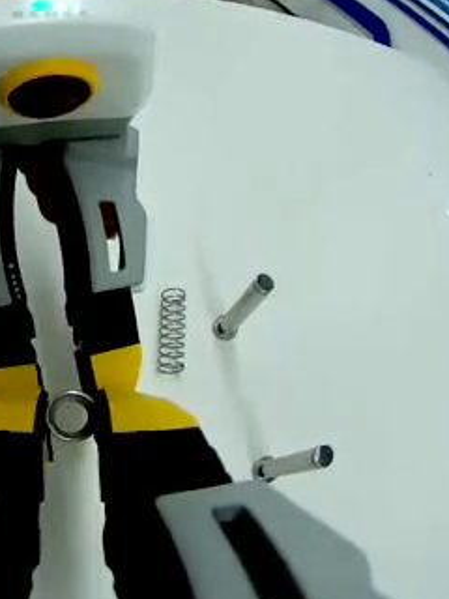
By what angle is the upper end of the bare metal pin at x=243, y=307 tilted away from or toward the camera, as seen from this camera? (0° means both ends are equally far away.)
54 deg toward
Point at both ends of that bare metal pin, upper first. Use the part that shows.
x=269, y=277 and x=216, y=336
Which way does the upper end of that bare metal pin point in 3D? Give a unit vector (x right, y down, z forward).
(0.36, -0.46, -0.81)
